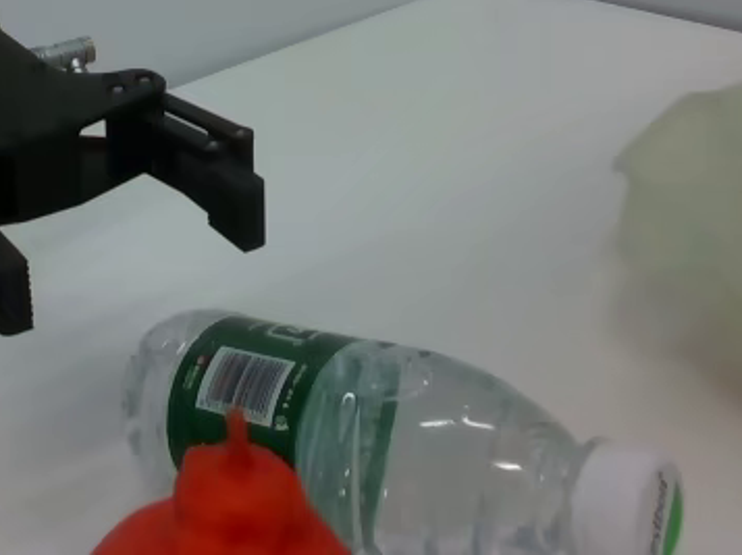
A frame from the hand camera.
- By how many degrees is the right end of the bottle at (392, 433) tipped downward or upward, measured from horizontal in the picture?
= Down by 20 degrees.
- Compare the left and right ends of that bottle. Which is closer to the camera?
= Right.
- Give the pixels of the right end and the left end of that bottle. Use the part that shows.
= (678, 536) and (135, 342)
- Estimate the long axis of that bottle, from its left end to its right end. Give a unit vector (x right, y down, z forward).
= x=0.88, y=0.23, z=-0.42
